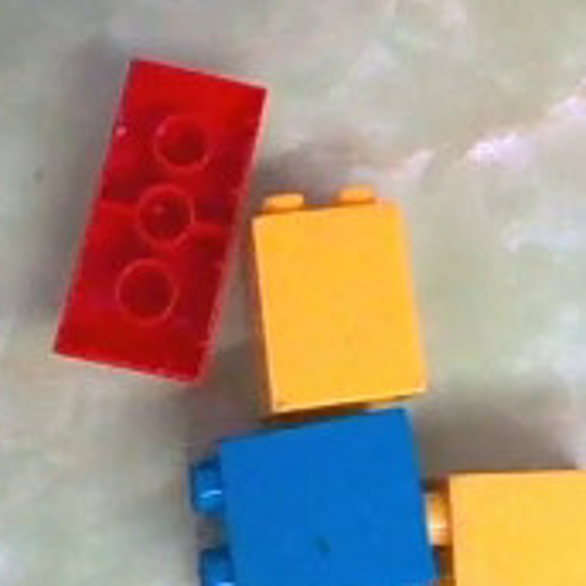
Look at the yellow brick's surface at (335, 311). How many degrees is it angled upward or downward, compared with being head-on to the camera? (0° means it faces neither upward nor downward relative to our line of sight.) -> 7 degrees up
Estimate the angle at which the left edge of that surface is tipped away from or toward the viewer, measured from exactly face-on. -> 9 degrees toward
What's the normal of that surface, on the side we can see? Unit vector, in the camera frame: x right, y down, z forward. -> x=0.12, y=-0.14, z=-0.98
